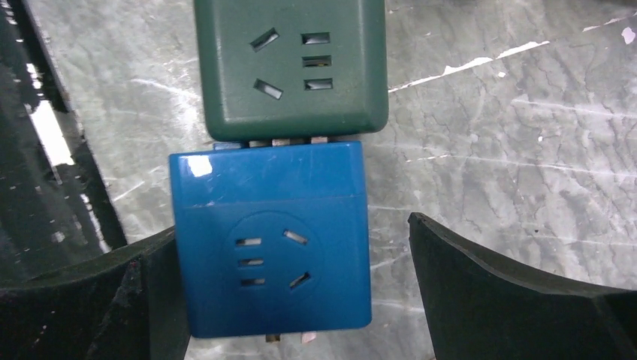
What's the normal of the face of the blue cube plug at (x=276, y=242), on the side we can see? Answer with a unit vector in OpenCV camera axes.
(0.00, 0.13, -0.99)

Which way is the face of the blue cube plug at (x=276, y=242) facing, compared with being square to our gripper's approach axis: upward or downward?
up

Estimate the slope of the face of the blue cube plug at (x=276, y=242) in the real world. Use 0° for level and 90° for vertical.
0 degrees

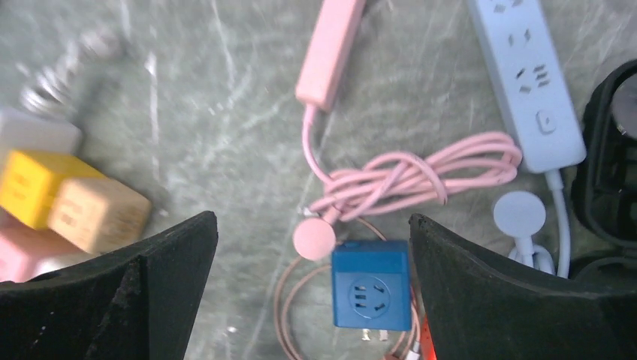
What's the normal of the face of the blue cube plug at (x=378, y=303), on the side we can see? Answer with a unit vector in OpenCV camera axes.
(-0.26, -0.02, -0.97)

